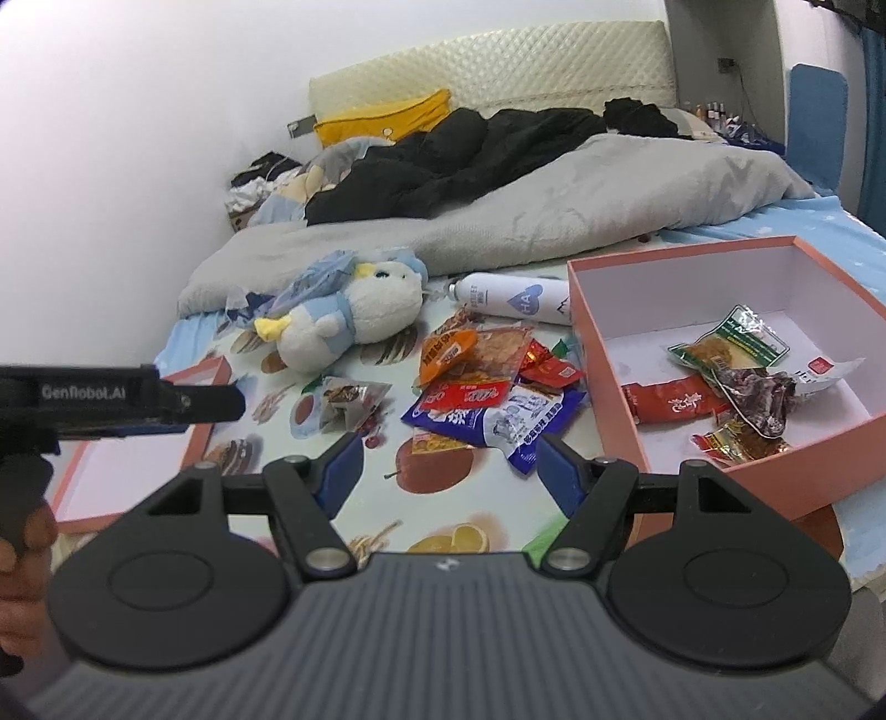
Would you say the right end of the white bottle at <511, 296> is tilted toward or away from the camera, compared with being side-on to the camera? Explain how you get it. Ends: right <573, 304>; left <449, 289>
Axis, left to right (right, down, forward): [0.82, 0.18, -0.54]
Result: toward the camera
